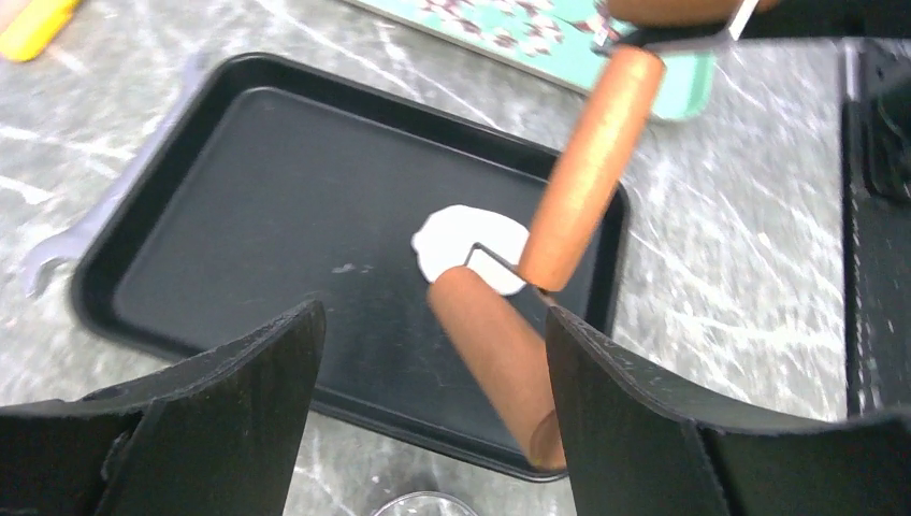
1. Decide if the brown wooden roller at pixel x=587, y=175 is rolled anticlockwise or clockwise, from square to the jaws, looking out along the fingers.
Clockwise
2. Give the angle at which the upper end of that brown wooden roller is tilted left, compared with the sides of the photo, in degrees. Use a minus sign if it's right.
-25
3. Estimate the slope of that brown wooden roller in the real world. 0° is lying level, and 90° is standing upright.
34°
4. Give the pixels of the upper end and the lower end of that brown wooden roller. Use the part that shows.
x=646, y=51 and x=536, y=285
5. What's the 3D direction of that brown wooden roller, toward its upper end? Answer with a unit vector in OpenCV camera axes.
[0.39, -0.90, -0.19]
